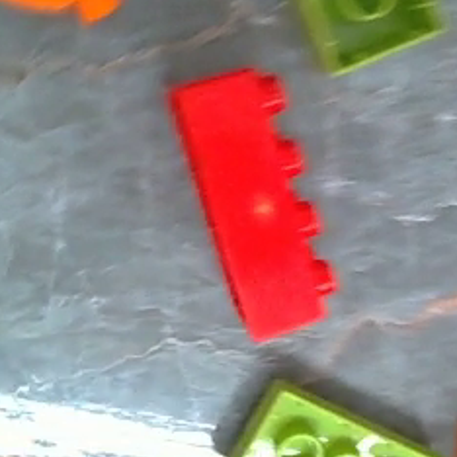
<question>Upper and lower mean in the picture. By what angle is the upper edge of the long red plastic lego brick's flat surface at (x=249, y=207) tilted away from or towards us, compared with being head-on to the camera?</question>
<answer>Towards by 11 deg</answer>
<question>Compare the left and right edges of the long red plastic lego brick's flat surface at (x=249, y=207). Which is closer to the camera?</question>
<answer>Left</answer>
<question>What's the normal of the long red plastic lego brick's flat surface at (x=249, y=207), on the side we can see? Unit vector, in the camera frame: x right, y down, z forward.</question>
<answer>[0.13, 0.21, -0.97]</answer>
